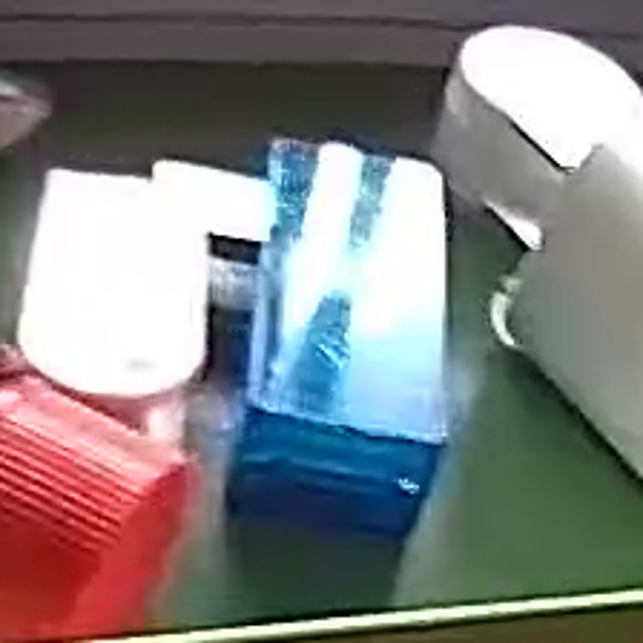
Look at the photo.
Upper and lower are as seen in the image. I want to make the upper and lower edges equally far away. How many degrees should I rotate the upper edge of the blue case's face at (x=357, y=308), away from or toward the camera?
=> turn it toward the camera by 49 deg
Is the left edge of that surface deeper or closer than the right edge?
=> closer
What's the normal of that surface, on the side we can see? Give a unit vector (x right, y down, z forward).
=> [0.24, -0.73, -0.64]
